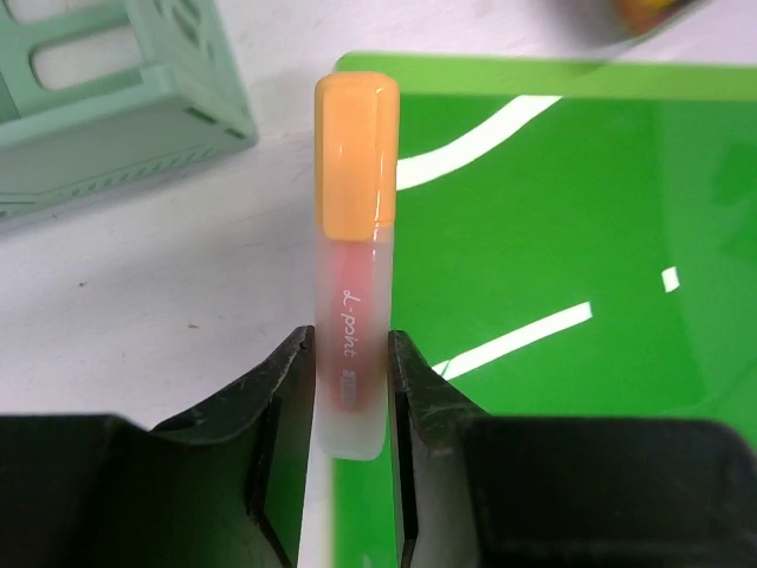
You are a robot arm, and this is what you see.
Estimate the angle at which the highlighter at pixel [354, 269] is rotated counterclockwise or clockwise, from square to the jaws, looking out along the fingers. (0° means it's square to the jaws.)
2° clockwise

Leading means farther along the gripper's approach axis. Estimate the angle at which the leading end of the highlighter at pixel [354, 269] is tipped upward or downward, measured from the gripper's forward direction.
54° upward

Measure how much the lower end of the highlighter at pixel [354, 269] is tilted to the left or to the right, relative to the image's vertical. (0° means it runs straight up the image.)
1° to the left

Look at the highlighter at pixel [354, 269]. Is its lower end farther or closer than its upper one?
farther

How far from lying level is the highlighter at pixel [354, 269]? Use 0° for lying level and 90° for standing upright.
4°

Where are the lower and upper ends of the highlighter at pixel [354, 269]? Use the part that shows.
[350, 459] and [358, 73]

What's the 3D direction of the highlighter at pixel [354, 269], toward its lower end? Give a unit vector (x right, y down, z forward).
x=-0.03, y=0.97, z=0.24

